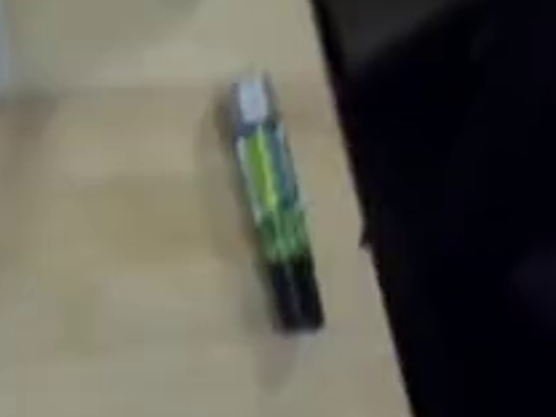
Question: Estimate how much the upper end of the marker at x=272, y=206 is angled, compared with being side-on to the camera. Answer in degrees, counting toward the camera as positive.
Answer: -18

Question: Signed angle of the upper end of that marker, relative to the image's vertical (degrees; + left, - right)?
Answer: 15

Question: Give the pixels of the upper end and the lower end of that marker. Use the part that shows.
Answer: x=239, y=78 and x=305, y=332

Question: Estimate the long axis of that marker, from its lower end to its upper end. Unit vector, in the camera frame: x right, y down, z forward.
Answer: [-0.26, -0.92, 0.30]

